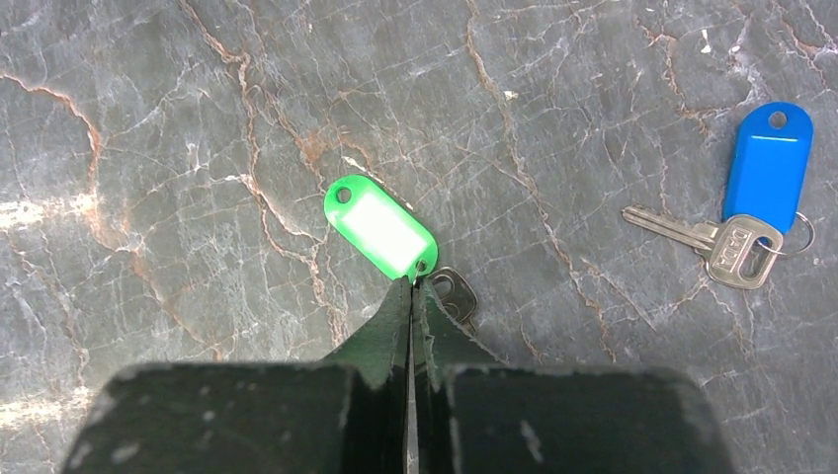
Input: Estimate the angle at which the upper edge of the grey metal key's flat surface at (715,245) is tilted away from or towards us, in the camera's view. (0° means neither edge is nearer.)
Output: 4 degrees towards.
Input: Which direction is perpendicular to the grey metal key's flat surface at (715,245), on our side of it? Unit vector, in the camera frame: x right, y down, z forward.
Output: (-0.14, 0.05, -0.99)
